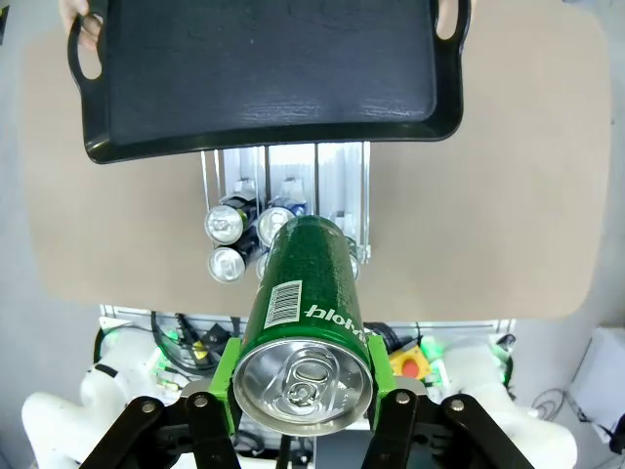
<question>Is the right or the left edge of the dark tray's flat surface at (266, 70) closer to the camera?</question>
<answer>The right edge.</answer>
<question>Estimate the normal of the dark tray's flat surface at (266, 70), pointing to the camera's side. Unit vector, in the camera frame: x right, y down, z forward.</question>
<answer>[-0.10, 0.27, -0.96]</answer>
